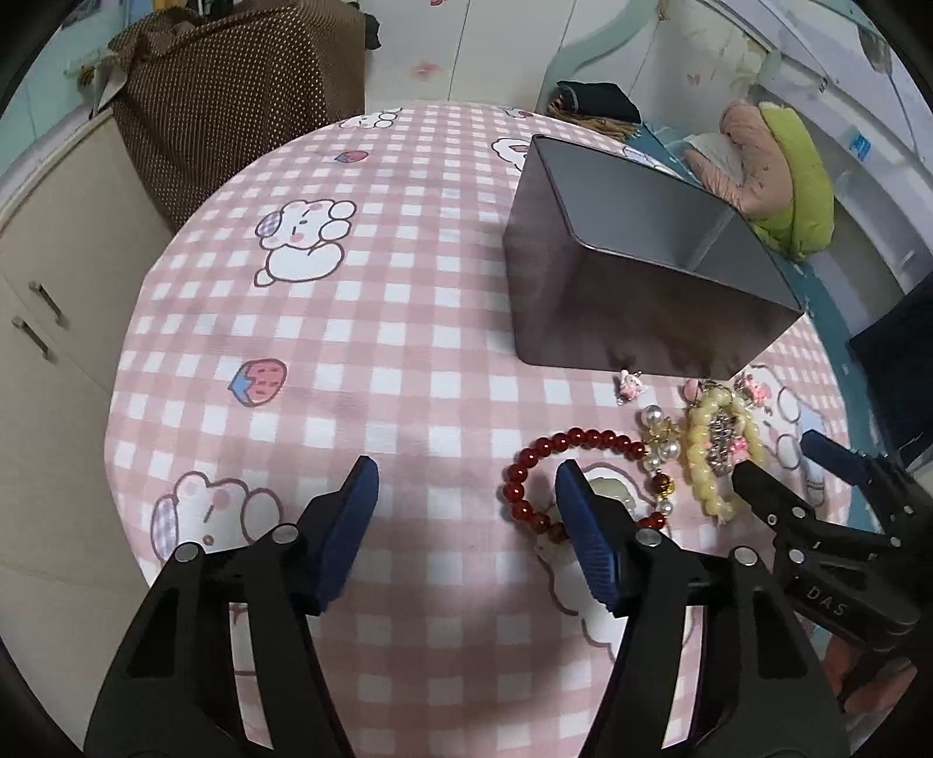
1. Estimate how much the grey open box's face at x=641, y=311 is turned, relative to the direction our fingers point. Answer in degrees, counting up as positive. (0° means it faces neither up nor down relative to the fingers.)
-44
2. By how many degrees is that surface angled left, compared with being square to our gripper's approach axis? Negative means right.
0
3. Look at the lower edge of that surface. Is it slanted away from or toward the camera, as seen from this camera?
away from the camera
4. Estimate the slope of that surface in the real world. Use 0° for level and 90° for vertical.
89°
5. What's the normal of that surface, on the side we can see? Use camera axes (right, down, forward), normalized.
[0.00, 0.87, -0.50]
